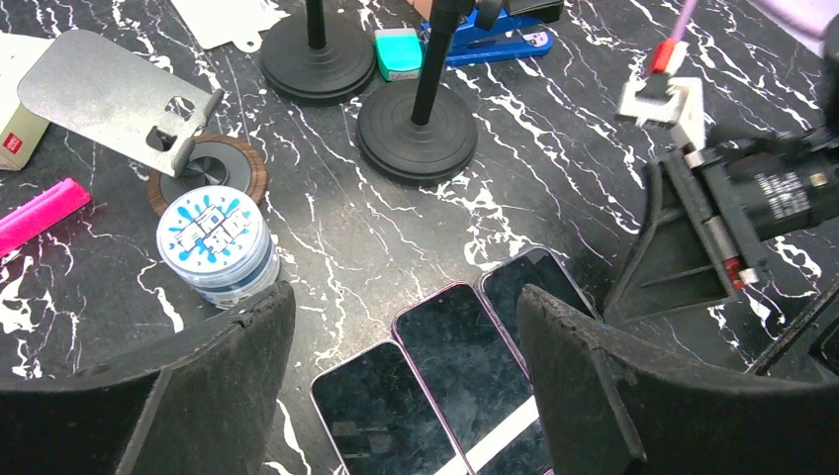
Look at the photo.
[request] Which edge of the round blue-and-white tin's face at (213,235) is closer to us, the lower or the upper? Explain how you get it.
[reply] Normal (right, down, forward): (0.13, -0.41, -0.91)
Result: Lower
